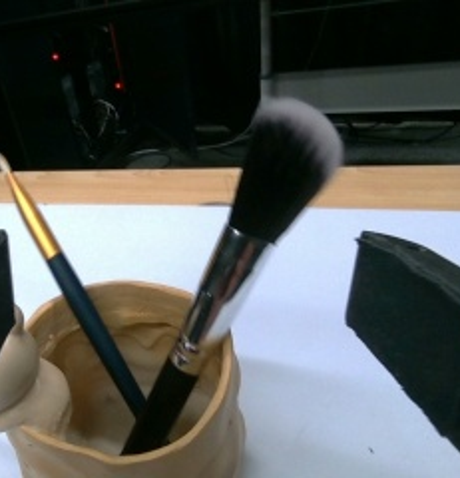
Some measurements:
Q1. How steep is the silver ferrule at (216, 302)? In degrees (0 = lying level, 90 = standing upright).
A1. 54 degrees

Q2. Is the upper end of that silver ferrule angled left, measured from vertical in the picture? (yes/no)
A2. no

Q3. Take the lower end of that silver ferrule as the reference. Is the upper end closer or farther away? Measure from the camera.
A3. closer

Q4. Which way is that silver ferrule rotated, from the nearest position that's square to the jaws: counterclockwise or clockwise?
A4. clockwise

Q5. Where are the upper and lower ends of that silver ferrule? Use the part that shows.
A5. (248, 234) and (183, 371)

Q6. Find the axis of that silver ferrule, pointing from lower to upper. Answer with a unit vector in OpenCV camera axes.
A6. [0.40, -0.89, -0.23]

